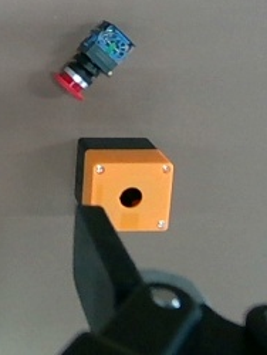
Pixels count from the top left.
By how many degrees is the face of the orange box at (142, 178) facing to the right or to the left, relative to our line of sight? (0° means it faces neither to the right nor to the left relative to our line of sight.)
19° right.

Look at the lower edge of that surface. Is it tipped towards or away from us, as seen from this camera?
Away.

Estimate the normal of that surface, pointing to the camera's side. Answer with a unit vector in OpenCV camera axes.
(0.28, 0.43, -0.86)

